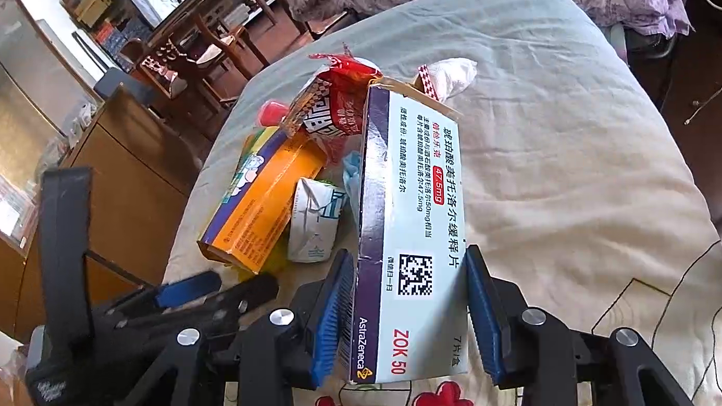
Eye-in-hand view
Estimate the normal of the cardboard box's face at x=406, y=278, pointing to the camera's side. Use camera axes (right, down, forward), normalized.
[0.39, -0.17, -0.91]
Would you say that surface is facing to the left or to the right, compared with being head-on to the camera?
right
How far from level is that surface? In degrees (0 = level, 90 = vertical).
55 degrees
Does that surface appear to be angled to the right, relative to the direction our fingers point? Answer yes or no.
yes
